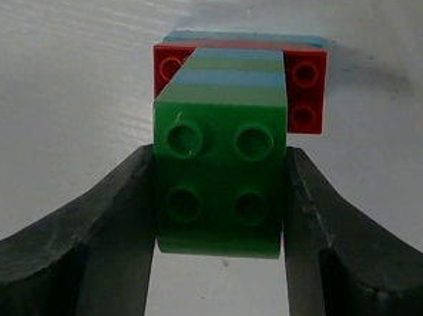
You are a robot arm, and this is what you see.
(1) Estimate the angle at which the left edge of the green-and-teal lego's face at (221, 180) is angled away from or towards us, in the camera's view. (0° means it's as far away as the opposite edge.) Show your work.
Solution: Normal (right, down, forward): (-0.06, 0.29, -0.96)
Result: 3° away
